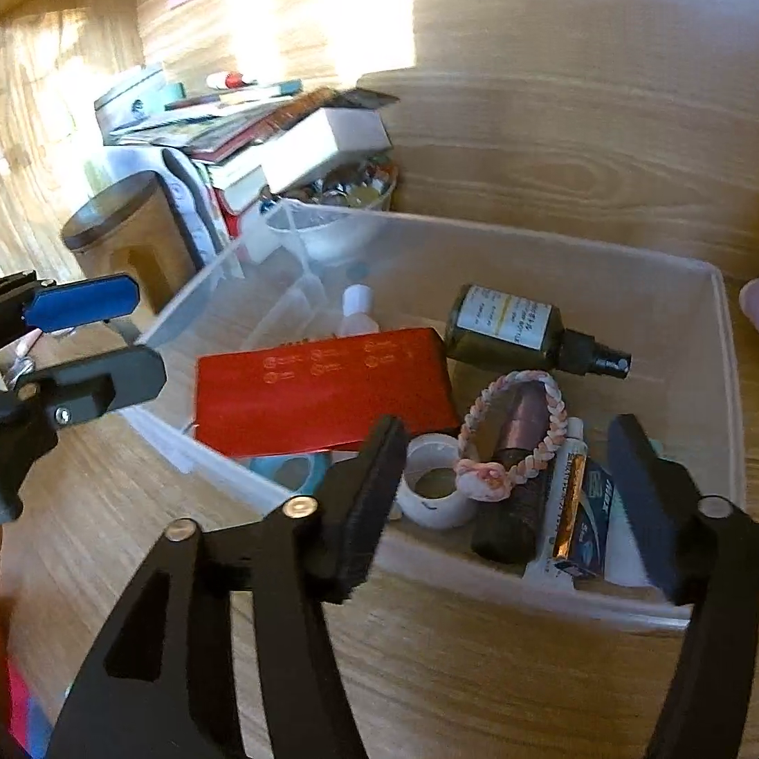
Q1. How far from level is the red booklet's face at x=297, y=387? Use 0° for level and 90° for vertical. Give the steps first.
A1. Normal (right, down, forward): x=-0.05, y=-0.41, z=-0.91
Up: x=-0.22, y=-0.61, z=-0.76
Result: 17°

